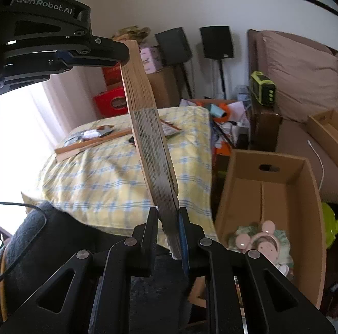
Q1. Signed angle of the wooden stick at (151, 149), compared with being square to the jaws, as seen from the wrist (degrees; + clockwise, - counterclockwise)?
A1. -15

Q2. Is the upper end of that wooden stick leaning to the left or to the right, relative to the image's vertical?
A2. left

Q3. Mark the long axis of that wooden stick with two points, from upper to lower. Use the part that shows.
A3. (125, 40) and (181, 257)

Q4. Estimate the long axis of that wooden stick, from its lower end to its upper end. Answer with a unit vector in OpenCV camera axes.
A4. x=-0.25, y=-0.97, z=-0.07

